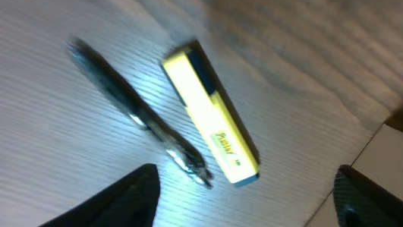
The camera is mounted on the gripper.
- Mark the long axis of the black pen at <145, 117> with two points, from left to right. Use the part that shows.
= <67, 41> and <214, 183>
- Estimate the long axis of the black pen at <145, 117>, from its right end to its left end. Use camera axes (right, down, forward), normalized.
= x=-0.63, y=-0.70, z=-0.35
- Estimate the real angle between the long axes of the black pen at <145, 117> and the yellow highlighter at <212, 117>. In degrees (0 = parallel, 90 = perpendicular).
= 12 deg
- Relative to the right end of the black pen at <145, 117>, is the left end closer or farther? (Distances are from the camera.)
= closer
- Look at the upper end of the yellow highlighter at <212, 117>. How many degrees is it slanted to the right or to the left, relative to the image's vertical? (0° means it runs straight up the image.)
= left by 28 deg
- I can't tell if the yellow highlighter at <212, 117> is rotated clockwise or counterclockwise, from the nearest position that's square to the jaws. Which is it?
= CCW
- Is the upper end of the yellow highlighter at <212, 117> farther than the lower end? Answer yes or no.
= no
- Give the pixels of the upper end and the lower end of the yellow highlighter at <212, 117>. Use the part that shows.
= <176, 51> and <248, 184>
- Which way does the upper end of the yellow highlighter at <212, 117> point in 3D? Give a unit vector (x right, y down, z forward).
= x=-0.45, y=-0.80, z=-0.40
